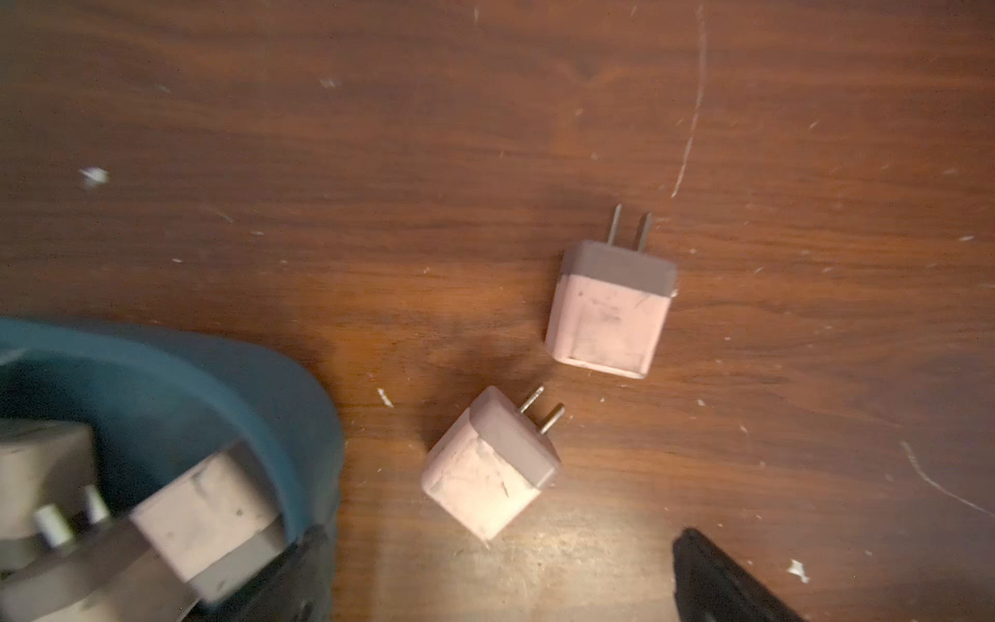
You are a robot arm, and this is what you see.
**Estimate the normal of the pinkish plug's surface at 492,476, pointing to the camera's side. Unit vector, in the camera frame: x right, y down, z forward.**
[0.09, 0.09, -0.99]

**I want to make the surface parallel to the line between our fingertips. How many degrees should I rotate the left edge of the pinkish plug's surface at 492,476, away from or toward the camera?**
Turn it 5 degrees away from the camera.

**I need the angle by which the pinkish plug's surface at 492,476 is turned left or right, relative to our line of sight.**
5 degrees right.

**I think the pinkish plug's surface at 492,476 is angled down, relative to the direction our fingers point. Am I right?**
No.

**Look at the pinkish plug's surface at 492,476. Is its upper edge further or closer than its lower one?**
Closer.

